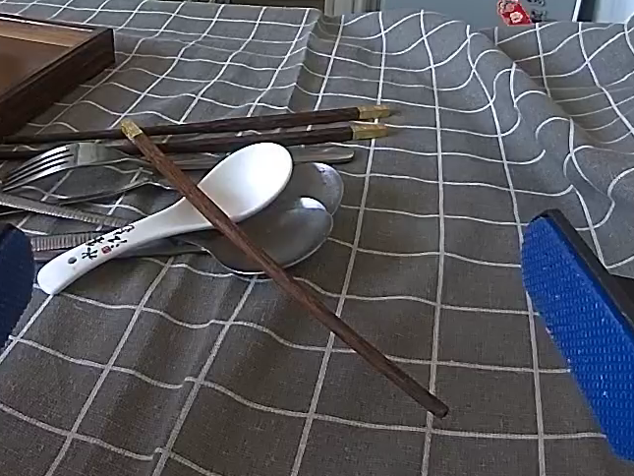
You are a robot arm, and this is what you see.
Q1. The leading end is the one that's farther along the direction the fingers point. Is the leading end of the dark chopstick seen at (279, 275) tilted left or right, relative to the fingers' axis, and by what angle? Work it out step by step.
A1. Ends: left (121, 121); right (446, 415)
Axis, right to left (right, down, forward): (-0.63, -0.50, 0.59)
Fingers: (-0.06, -0.55, 0.83)
Result: 36 degrees left

